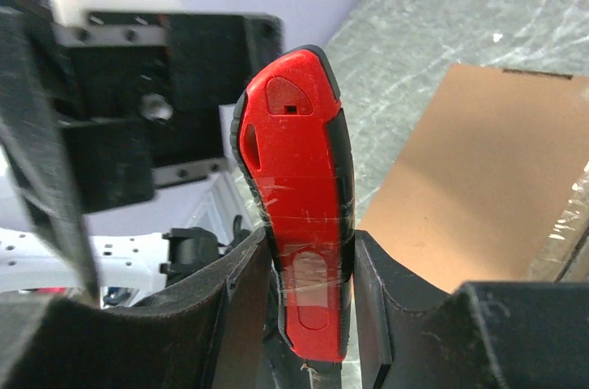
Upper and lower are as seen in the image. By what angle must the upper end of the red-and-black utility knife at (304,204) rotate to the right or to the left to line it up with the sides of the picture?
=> turn it 8 degrees to the right
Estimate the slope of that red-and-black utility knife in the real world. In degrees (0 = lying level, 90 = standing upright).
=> 43 degrees
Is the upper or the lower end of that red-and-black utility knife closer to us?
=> the upper end
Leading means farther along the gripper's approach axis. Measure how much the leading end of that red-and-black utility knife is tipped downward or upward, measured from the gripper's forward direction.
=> 70 degrees upward
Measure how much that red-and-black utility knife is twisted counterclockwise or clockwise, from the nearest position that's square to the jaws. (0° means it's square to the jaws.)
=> 5 degrees counterclockwise
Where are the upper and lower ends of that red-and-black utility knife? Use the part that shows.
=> (283,48) and (327,364)
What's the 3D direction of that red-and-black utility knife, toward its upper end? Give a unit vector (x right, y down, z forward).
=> x=-0.13, y=-0.87, z=-0.48
